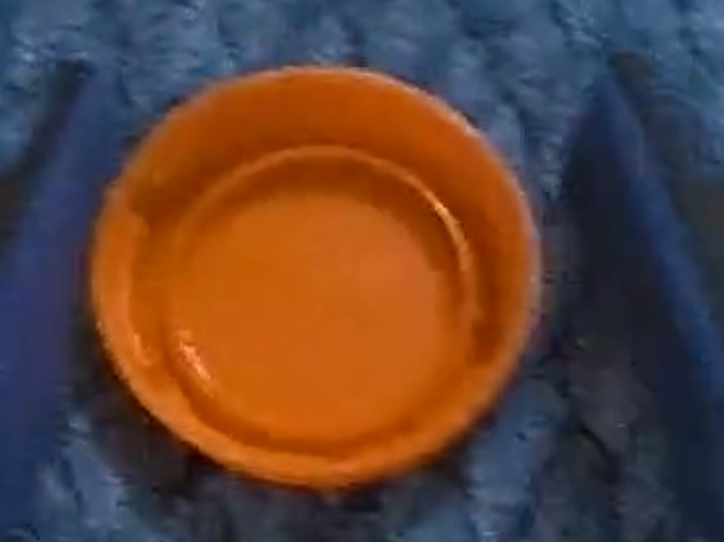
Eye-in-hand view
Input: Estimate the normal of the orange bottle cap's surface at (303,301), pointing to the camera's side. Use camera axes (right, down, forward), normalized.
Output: [0.05, -0.26, -0.97]
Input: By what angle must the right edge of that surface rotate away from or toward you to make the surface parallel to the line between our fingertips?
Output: turn it 2 degrees toward me
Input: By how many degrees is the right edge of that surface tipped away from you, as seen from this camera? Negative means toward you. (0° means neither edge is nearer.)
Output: 0
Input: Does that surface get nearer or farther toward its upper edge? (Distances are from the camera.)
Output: farther
